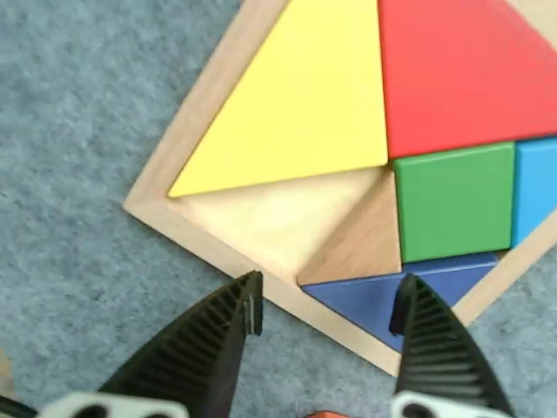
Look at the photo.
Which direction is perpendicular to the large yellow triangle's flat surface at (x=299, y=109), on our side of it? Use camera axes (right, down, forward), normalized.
[-0.05, 0.38, -0.93]
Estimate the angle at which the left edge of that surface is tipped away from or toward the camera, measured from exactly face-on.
0°.
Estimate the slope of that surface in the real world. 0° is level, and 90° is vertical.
1°.
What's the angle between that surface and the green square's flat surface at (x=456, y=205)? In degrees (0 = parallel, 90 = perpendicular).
1°.
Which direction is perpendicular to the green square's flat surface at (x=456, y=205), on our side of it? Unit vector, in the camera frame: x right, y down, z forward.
[-0.03, 0.38, -0.92]
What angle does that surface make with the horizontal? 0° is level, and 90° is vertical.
1°.
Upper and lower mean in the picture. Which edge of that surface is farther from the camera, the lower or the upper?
The lower edge.
